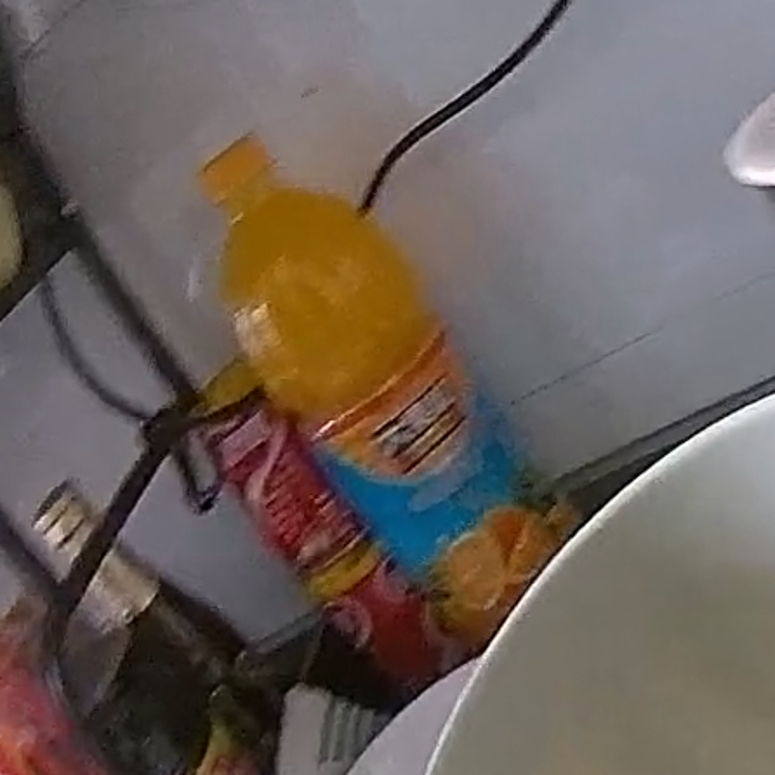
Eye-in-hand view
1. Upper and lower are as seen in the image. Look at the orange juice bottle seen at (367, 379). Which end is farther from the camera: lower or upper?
lower
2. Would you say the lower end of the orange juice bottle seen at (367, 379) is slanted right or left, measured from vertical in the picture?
right
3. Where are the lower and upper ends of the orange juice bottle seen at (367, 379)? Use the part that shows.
(526, 603) and (225, 147)
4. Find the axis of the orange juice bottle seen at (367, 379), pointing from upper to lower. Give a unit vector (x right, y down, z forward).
x=0.58, y=0.80, z=0.16
